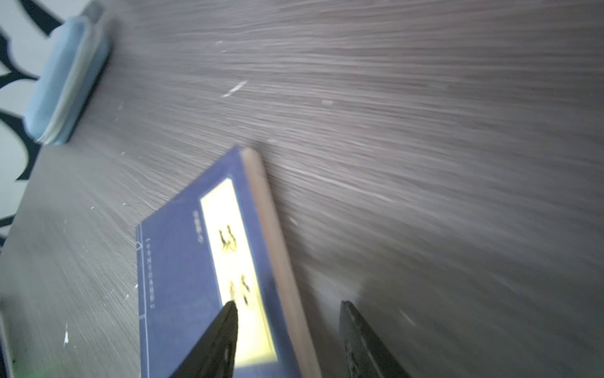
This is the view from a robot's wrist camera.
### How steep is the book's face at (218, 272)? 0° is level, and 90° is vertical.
2 degrees

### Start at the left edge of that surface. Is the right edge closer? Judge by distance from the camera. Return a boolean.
true

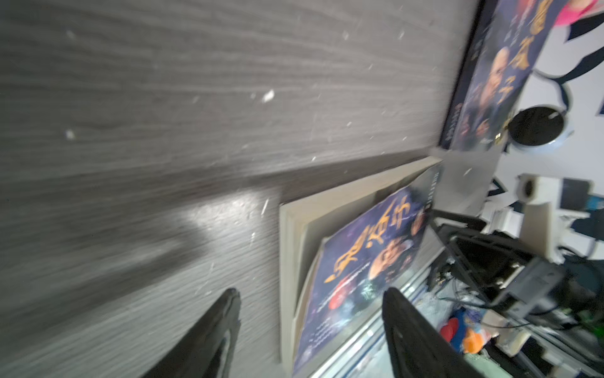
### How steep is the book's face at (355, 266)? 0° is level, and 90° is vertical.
7 degrees

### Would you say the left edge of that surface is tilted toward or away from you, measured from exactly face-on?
toward

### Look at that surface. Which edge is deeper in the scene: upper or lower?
lower

